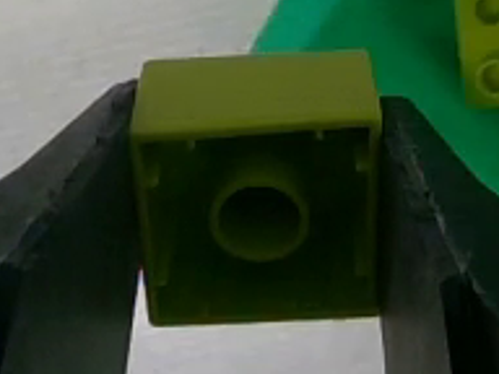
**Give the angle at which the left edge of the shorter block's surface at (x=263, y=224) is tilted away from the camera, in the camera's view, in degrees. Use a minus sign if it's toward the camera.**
4

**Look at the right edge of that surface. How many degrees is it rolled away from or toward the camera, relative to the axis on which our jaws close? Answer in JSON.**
{"direction": "toward", "degrees": 1}

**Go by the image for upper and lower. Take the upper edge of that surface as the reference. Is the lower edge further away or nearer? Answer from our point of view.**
Further away

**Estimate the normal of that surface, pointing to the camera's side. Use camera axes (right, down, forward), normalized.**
[-0.07, 0.46, -0.88]

